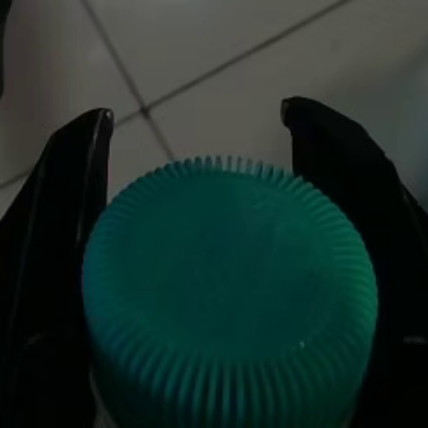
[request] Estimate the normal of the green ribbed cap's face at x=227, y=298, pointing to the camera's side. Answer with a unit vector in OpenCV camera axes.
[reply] (0.01, -0.59, -0.81)
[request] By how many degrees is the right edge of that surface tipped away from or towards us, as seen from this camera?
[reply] 2° away.
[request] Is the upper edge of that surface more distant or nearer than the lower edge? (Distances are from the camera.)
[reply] More distant.
